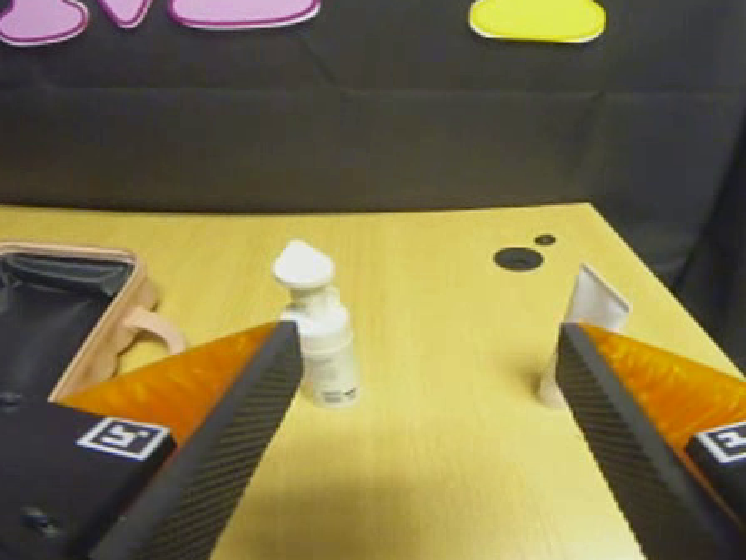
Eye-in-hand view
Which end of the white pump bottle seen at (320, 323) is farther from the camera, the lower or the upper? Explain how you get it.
Ends: upper (299, 239); lower (344, 406)
Axis, lower to upper (right, down, forward): x=-0.10, y=-0.77, z=-0.63
Result: Lower
